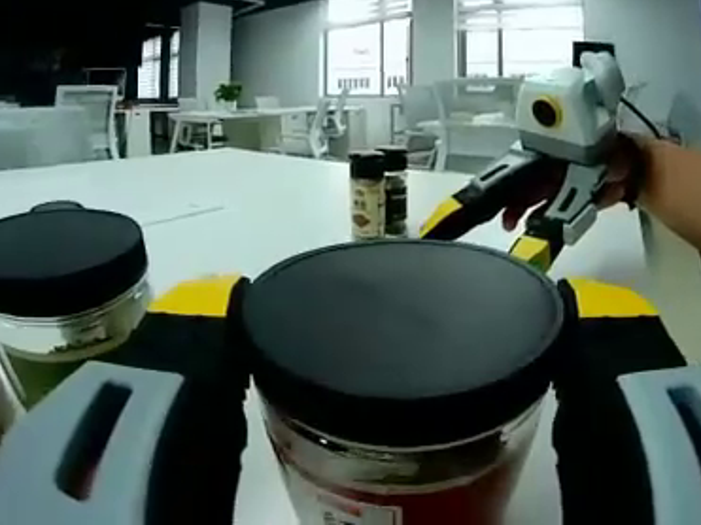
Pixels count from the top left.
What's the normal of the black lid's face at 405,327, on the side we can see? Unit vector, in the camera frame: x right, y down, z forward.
(-0.05, -0.87, -0.49)

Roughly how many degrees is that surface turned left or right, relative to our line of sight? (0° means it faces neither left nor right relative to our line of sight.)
1° left

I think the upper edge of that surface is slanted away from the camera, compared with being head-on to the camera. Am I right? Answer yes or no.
Yes

